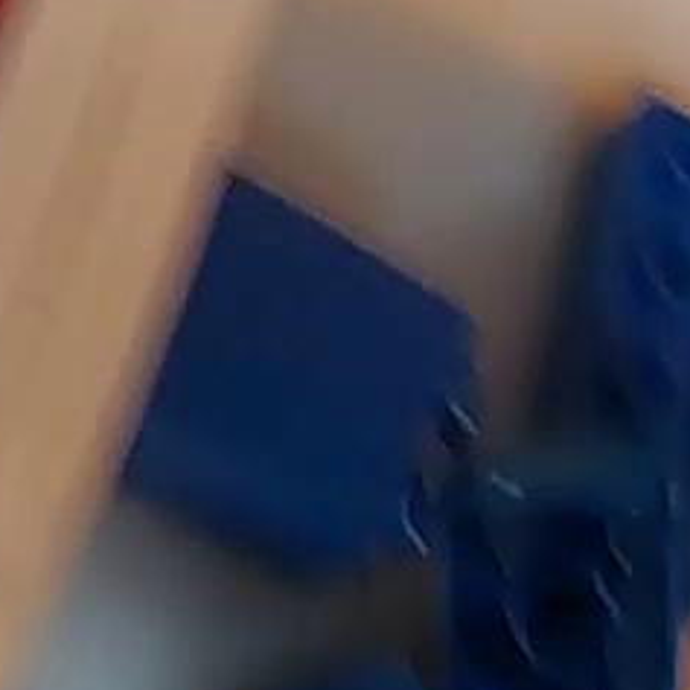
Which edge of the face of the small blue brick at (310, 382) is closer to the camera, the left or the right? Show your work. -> Normal (right, down, forward): (0.31, -0.26, -0.92)
Result: Left.
